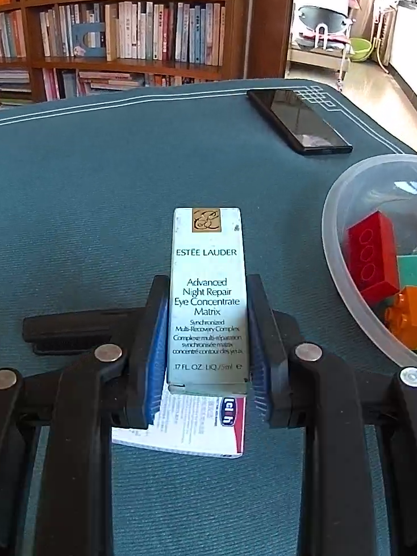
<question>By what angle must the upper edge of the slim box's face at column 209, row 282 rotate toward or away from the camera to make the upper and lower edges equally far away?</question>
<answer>Turn it toward the camera by 24 deg.</answer>
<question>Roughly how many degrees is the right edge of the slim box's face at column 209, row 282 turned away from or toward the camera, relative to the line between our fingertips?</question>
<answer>Toward by 1 deg.</answer>
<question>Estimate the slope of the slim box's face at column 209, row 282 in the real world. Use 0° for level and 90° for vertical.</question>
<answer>13 deg.</answer>
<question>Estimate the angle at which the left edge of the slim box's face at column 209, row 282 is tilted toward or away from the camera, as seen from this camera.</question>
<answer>Toward by 1 deg.</answer>
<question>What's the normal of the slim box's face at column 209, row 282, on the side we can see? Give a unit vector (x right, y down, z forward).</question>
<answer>x=0.02, y=-0.41, z=-0.91</answer>
